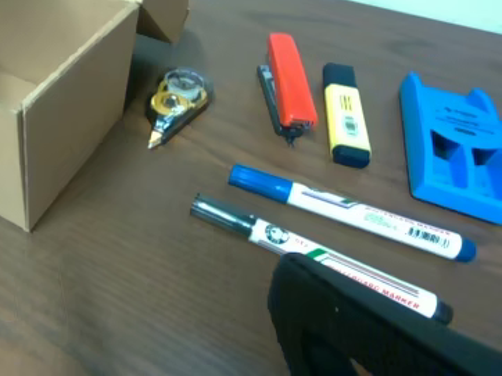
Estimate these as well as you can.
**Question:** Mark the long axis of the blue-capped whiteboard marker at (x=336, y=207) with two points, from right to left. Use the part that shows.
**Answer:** (x=475, y=252) and (x=230, y=173)

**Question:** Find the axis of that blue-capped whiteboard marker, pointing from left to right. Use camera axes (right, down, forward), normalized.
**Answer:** (0.95, 0.31, 0.09)

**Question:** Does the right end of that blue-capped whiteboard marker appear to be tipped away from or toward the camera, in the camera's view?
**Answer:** away

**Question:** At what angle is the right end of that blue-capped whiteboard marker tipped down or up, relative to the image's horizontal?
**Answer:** down by 18 deg

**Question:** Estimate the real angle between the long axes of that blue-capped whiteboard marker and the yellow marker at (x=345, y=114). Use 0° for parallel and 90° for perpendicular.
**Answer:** 83 deg

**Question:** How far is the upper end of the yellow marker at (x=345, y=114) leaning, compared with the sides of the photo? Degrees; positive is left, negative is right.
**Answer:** 10

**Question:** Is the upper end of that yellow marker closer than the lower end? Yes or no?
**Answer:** no

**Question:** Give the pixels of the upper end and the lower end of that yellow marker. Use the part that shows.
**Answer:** (x=336, y=62) and (x=354, y=167)

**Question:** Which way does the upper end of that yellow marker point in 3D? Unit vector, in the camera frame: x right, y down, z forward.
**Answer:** (0.05, -0.75, 0.66)

